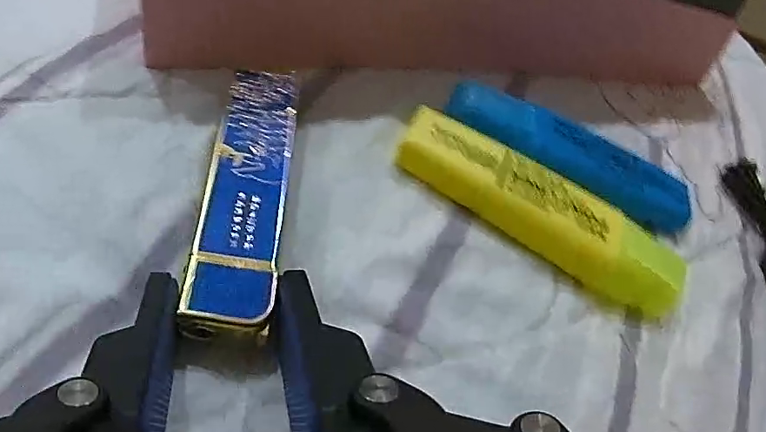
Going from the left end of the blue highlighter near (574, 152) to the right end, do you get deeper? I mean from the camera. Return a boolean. true
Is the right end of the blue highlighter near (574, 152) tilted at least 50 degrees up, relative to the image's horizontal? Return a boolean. false
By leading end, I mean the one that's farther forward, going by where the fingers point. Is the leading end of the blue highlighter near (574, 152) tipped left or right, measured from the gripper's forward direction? left
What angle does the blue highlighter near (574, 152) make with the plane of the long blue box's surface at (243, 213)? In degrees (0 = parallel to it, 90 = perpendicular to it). 4 degrees
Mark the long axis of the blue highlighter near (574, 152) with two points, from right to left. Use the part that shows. (690, 222) and (452, 88)
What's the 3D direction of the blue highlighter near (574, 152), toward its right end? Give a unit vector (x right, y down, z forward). [0.90, 0.43, 0.11]
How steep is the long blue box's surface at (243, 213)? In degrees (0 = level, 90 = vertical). 3 degrees
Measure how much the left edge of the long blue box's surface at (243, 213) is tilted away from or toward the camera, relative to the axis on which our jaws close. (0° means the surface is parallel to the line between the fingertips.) 4 degrees toward
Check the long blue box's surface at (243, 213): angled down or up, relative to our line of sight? up
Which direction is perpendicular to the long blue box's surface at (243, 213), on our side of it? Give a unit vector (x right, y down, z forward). [0.30, -0.59, -0.75]
